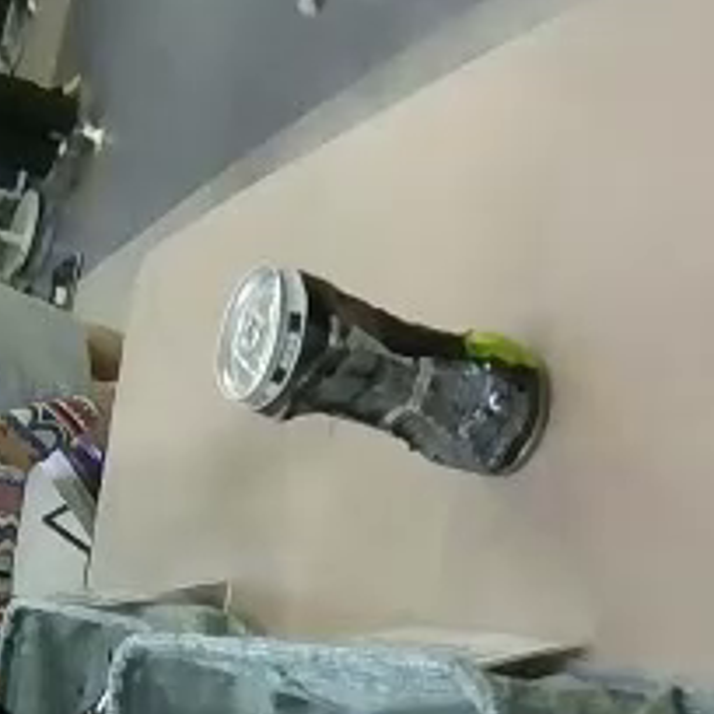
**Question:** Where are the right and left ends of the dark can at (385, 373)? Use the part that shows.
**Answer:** (544, 426) and (224, 326)

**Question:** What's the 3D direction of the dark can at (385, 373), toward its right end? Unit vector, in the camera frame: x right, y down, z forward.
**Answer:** [0.84, 0.26, 0.47]

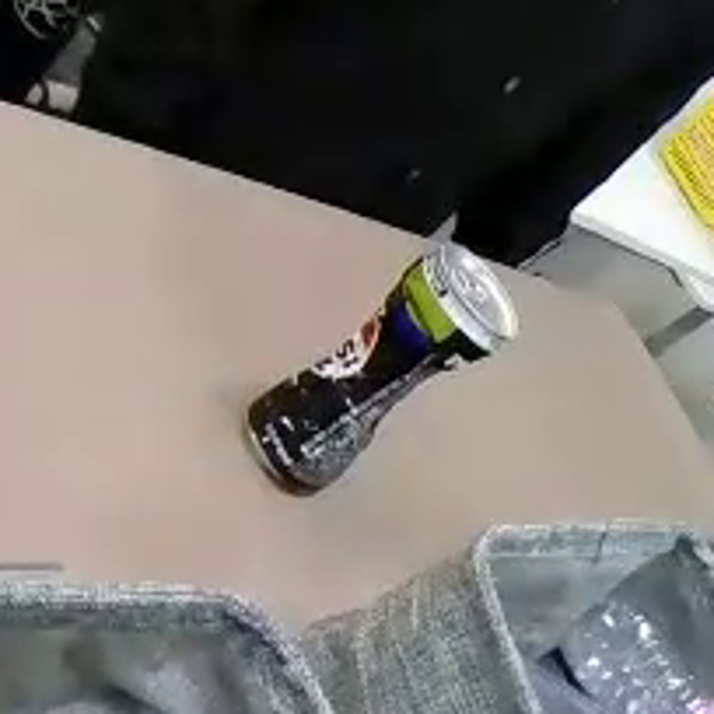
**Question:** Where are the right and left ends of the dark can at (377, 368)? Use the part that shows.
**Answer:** (492, 269) and (265, 471)

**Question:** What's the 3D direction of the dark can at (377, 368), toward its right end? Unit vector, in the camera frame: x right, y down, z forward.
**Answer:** [0.70, -0.61, -0.37]

